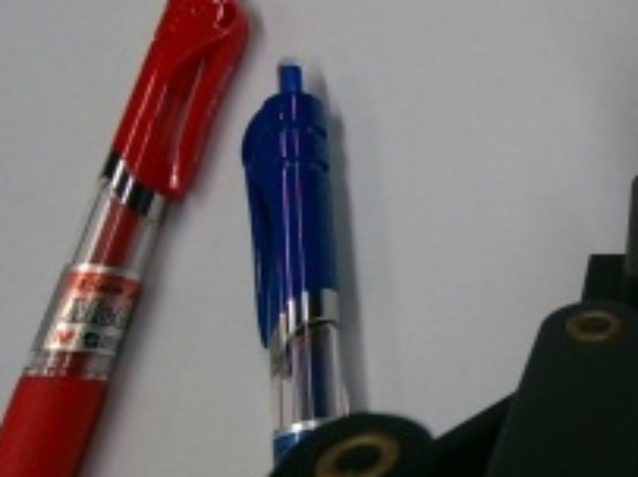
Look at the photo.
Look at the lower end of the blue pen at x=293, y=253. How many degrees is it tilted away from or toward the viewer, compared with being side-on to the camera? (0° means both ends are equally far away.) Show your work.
Ends: lower x=310, y=452; upper x=279, y=61
Axis, upper to lower (right, down, forward): x=0.10, y=0.93, z=-0.37
Result: 22° toward the viewer.
